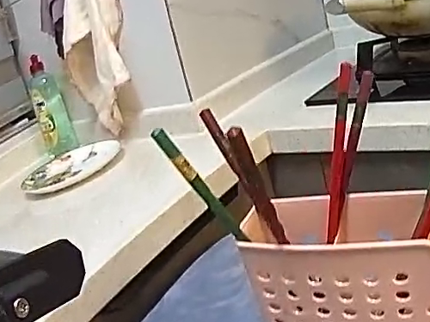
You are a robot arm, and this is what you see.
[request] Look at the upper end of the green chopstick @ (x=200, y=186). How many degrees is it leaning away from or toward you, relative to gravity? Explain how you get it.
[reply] Ends: upper (x=154, y=129); lower (x=246, y=243)
Axis, lower to upper (right, down, forward): [-0.55, -0.71, -0.45]
Up: [-0.28, -0.90, -0.33]
Result: toward by 8°
